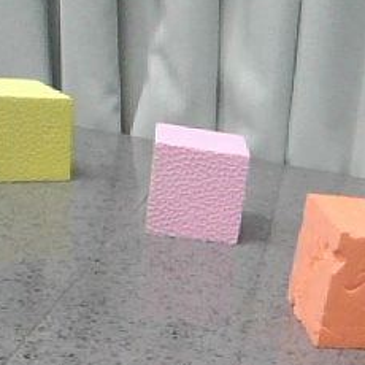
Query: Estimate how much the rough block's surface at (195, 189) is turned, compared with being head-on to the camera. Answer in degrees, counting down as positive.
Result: 15
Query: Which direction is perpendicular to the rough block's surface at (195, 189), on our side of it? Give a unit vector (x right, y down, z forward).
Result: x=-0.02, y=0.25, z=-0.97
